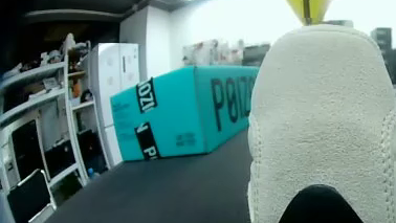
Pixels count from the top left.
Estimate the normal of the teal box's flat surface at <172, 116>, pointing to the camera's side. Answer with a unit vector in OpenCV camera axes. x=-0.52, y=0.18, z=-0.83
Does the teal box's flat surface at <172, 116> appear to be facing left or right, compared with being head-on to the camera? Left.
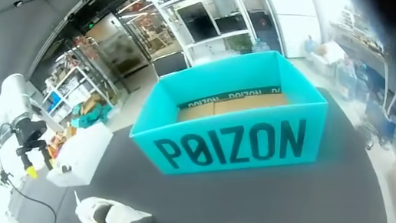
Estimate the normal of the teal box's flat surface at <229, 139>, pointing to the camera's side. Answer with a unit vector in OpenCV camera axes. x=-0.10, y=0.59, z=-0.80
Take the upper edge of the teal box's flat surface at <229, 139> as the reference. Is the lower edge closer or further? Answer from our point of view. Further.
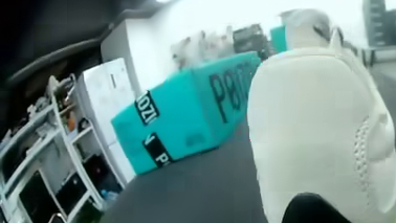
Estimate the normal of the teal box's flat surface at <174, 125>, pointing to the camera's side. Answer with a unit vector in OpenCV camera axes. x=-0.46, y=0.34, z=-0.82
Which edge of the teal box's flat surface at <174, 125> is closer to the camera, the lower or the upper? Upper.
